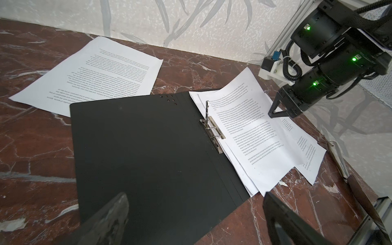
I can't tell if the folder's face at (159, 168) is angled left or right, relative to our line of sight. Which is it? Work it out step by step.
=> Normal (right, down, forward): (0.35, -0.60, -0.72)
Result: Right
